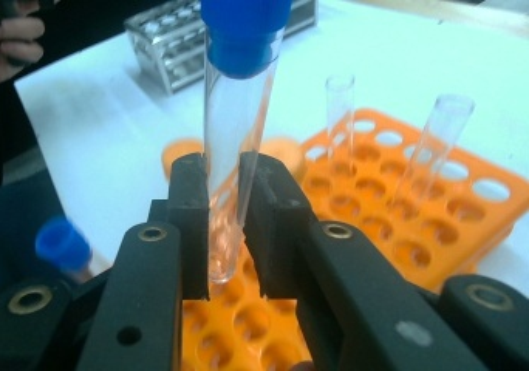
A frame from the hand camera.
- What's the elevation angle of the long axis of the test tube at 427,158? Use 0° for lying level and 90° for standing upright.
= 83 deg
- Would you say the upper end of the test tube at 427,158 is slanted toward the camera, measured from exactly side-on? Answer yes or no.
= Yes
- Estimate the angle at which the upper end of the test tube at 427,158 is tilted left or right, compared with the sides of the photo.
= Right by 26 deg
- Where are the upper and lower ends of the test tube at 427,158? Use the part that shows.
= 458,95 and 400,216
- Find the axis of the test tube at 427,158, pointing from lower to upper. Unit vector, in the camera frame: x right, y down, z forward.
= [0.03, -0.71, -0.71]
